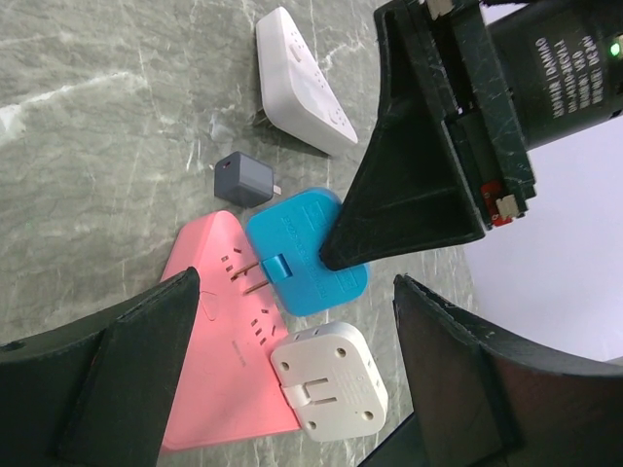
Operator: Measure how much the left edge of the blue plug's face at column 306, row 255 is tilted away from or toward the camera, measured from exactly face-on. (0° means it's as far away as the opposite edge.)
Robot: away by 12°
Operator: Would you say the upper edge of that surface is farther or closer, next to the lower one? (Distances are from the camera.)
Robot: closer
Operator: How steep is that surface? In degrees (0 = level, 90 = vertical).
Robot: 70°
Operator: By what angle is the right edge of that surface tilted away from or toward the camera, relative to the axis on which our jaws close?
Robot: toward by 10°
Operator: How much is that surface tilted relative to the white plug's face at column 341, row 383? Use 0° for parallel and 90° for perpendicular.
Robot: 8°
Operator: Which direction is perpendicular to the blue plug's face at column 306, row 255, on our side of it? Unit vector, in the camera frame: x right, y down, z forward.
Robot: (-0.19, 0.24, -0.95)
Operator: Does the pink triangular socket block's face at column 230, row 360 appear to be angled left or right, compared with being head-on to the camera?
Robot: right
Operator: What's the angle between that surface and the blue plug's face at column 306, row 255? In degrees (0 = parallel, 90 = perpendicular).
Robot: 81°
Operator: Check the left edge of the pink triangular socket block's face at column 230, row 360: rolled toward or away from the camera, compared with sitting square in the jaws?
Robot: toward
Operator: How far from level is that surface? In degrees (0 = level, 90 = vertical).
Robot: 11°
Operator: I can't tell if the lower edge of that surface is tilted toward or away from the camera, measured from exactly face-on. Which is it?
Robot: toward
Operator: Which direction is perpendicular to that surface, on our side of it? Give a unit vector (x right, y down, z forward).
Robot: (0.85, -0.32, -0.42)
